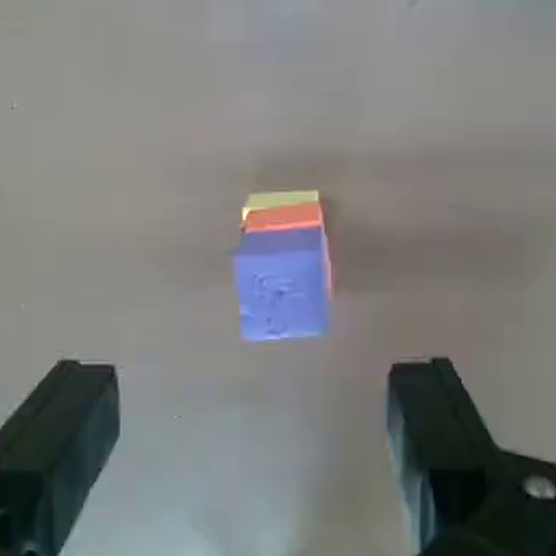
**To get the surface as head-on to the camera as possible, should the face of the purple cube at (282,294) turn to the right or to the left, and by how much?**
Turn it to the right by 3°

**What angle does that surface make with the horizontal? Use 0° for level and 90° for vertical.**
4°

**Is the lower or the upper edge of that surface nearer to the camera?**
The upper edge

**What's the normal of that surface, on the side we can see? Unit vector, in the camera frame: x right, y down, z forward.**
[-0.05, 0.40, -0.91]

